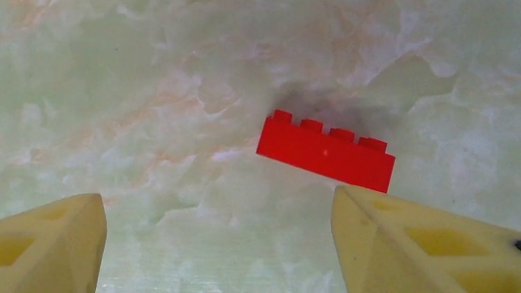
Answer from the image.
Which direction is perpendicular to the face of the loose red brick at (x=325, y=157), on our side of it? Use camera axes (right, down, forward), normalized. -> (-0.01, 0.06, -1.00)
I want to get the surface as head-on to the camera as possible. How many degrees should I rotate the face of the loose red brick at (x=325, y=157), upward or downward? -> Turn it 5° up.
